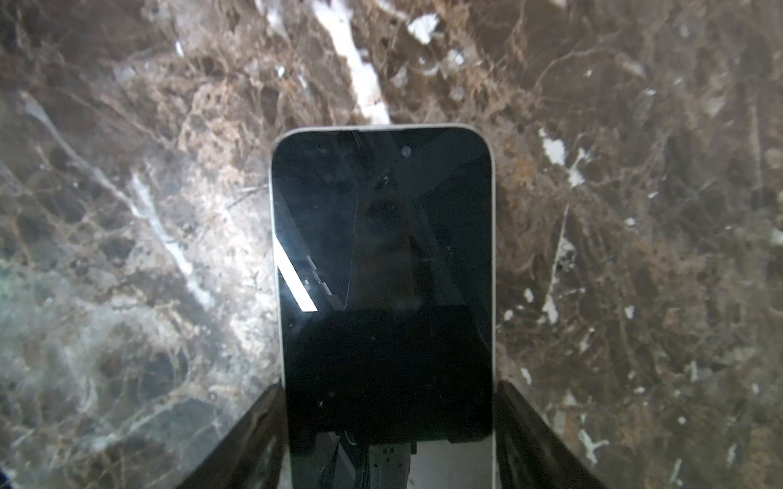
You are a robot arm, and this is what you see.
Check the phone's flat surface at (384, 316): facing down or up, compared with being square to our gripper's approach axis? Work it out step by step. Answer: Normal (right, down, forward): [0.06, 0.06, -1.00]
Fingers: [-0.01, -0.46, 0.89]
Result: Up.
